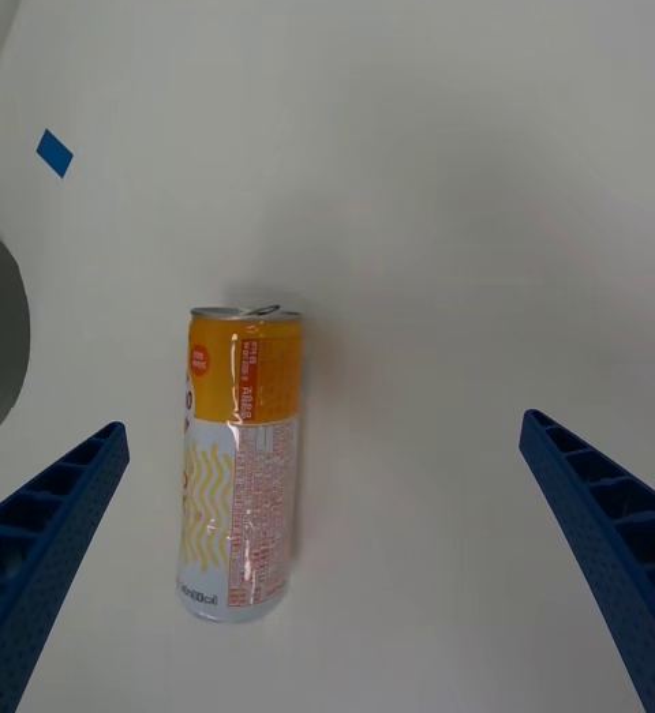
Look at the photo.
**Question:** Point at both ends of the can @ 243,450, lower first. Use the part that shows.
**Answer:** 228,621 and 255,304

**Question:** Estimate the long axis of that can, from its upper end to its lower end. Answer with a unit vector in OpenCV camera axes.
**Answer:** x=-0.09, y=0.99, z=0.13

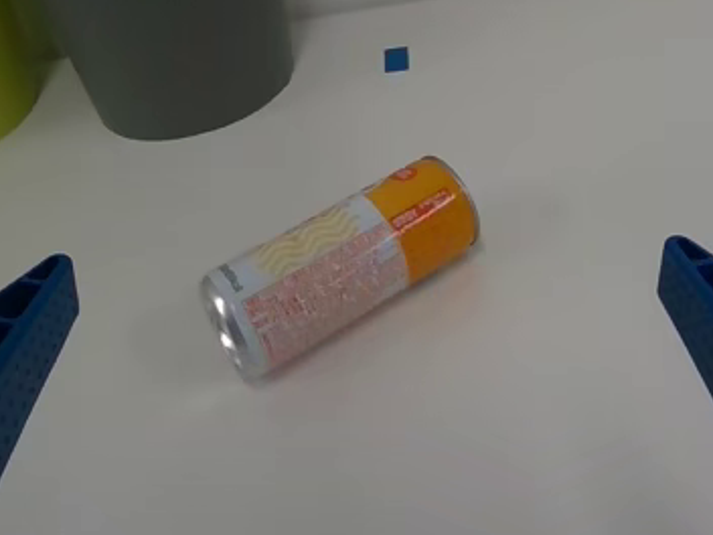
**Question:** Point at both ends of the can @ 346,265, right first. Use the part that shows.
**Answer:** 468,192 and 219,341

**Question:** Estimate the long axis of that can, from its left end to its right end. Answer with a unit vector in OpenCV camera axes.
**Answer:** x=0.82, y=-0.48, z=0.30

